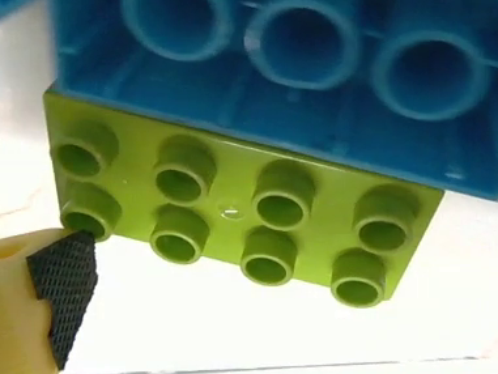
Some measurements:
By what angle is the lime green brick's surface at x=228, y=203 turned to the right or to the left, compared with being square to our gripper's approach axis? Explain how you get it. Normal (right, down, forward): (-0.22, 0.72, -0.66)
Fingers: (0.11, -0.64, 0.76)
Result: 7° to the left
